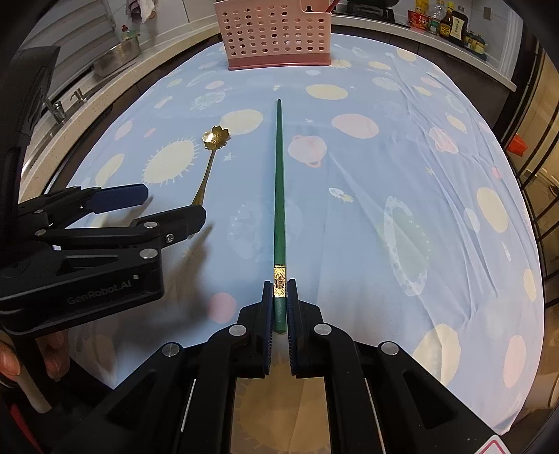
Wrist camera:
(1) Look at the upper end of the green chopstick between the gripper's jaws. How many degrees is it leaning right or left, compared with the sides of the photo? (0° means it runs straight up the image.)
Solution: 0°
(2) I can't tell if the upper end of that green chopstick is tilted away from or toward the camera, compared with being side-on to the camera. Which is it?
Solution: away from the camera
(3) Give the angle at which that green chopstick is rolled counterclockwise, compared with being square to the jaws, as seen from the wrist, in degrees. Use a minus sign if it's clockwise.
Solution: 1
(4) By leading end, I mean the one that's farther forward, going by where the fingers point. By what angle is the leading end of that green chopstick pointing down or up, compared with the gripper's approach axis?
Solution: up by 47°
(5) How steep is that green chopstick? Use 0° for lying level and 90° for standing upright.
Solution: 1°
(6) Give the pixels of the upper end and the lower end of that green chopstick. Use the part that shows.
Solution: (279, 99) and (280, 333)
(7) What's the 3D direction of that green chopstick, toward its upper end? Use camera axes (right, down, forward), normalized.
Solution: [0.00, -0.87, 0.50]
